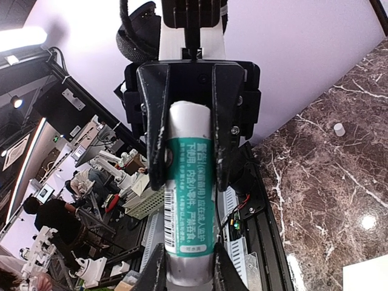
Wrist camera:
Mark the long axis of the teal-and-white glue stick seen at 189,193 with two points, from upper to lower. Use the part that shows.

188,101 and 189,286

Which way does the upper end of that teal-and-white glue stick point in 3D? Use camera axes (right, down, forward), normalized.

[-0.01, -0.99, 0.13]

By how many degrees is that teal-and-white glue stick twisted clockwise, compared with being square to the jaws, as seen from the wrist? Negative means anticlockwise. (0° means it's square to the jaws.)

0

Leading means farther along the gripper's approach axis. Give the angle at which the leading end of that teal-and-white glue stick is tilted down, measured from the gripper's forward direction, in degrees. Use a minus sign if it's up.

-57

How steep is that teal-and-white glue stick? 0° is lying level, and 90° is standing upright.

37 deg

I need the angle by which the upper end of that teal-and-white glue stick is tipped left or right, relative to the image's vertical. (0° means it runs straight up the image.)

0 deg

